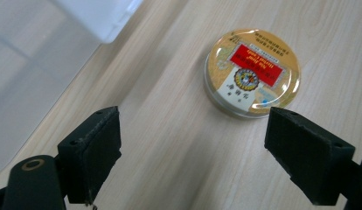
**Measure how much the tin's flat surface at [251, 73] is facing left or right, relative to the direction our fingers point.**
2° right

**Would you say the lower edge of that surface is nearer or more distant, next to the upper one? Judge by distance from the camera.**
nearer

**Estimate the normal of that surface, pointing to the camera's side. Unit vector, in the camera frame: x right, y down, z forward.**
[0.06, -0.27, -0.96]

